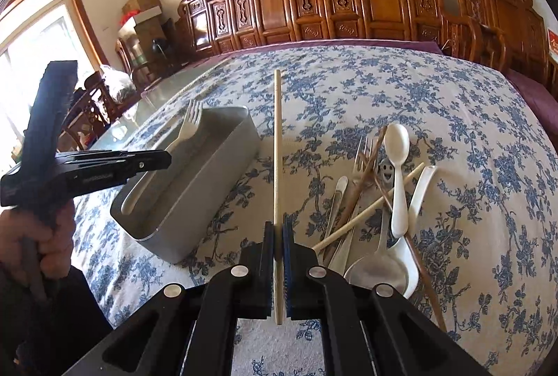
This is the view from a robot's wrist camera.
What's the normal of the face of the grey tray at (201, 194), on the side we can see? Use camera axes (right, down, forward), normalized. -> x=0.88, y=0.18, z=-0.43
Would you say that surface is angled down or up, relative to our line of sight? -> Down
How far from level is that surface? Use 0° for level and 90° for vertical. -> 90°
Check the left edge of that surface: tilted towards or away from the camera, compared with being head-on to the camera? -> Towards the camera
